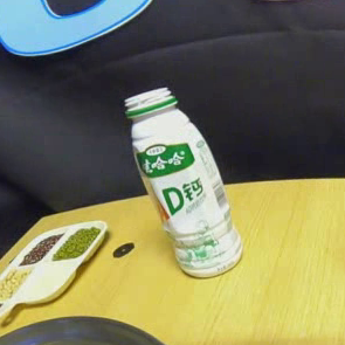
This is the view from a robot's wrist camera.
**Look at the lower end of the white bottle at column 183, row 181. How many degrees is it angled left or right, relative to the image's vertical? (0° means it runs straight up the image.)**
20° right

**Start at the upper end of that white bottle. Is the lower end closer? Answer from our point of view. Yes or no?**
No

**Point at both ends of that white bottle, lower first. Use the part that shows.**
column 217, row 274 and column 149, row 90

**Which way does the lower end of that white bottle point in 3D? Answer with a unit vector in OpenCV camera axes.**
(0.31, 0.94, 0.13)

